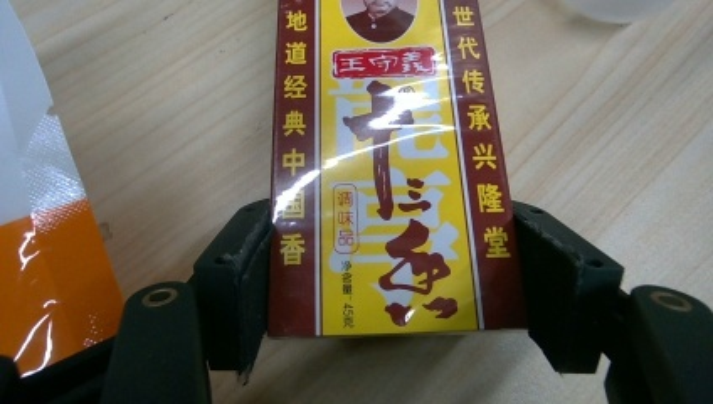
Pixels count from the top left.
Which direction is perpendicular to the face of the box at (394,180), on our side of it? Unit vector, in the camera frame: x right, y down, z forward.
(0.00, -0.32, -0.95)

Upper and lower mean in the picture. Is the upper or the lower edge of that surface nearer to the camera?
lower

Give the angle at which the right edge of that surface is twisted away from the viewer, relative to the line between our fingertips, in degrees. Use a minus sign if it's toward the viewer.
0

